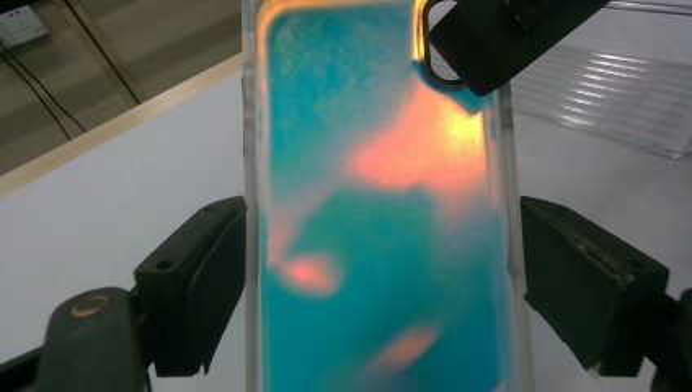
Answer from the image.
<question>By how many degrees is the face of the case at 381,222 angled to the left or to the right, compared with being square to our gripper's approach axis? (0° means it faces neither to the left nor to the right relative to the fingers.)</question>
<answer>0 deg</answer>
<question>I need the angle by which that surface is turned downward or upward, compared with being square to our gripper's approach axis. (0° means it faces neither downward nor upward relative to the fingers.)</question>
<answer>up by 28 deg</answer>
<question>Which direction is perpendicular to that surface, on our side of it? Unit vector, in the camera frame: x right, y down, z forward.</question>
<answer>(0.00, -0.17, -0.98)</answer>
